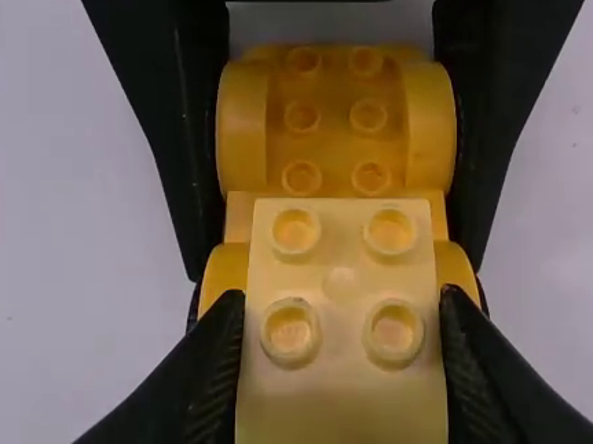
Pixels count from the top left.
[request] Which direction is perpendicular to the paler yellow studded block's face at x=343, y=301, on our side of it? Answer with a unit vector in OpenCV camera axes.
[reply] [-0.06, -0.35, -0.94]
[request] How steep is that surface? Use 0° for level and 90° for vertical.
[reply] 4 degrees.
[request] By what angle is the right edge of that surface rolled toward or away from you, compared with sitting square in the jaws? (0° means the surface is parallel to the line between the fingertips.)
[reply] Away by 1 degree.
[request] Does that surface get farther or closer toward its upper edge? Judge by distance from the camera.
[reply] Farther.
